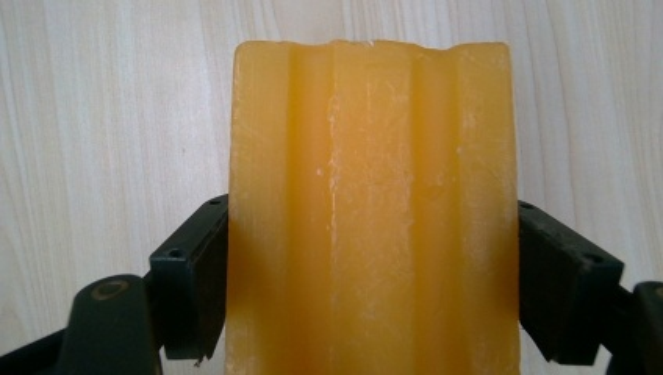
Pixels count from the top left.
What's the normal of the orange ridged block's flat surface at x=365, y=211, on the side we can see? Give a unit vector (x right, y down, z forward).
(-0.03, -0.06, -1.00)
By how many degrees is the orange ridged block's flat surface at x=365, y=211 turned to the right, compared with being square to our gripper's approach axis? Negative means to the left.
-3
